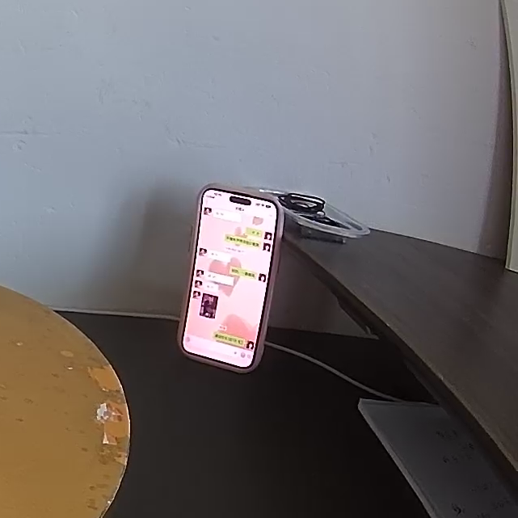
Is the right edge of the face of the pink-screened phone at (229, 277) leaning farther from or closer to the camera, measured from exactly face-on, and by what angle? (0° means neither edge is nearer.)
7 deg closer
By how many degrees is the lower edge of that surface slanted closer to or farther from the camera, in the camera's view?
3 deg farther
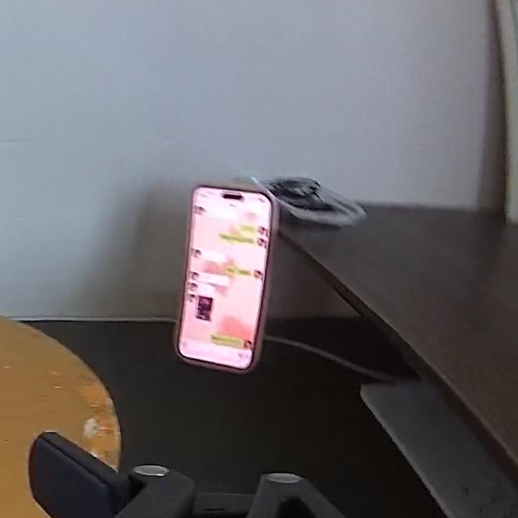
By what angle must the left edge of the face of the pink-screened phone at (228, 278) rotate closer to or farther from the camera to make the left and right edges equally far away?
Turn it 7 deg closer to the camera
